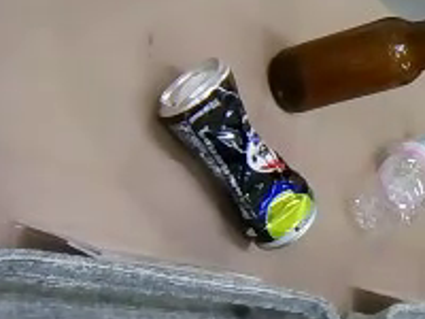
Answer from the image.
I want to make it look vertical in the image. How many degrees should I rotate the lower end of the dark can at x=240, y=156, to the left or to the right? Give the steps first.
Ends: lower x=301, y=236; upper x=182, y=75
Result: Turn it 36 degrees left
